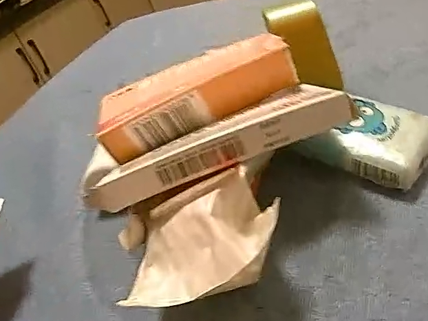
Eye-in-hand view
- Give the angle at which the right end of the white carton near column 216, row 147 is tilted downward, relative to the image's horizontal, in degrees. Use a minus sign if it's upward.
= -23
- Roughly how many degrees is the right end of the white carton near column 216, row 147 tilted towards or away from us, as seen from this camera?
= 6 deg away
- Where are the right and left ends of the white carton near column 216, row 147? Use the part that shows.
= column 349, row 96 and column 85, row 206
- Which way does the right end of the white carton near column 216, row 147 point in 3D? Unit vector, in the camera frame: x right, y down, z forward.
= x=0.91, y=-0.40, z=0.08
